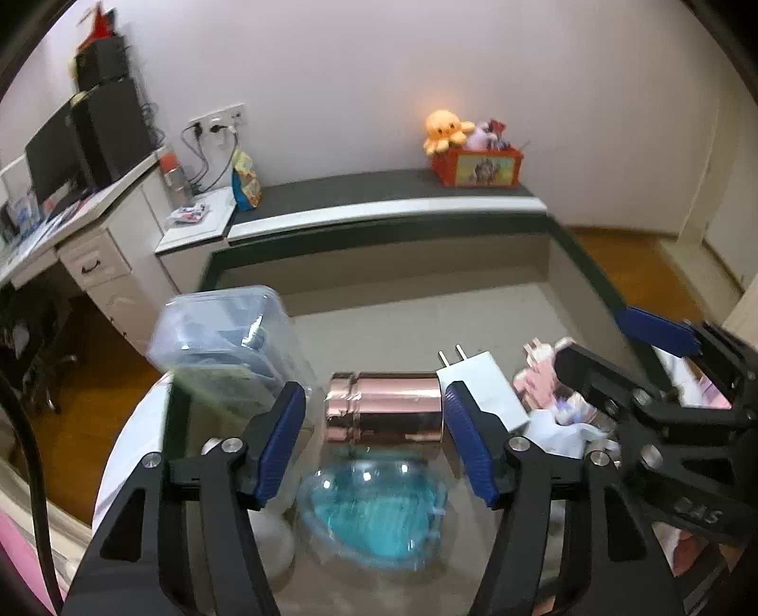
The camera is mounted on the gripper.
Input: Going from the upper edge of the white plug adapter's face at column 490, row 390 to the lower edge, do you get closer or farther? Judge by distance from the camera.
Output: Closer.
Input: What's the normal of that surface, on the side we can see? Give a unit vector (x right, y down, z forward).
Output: x=-0.03, y=-0.68, z=-0.74
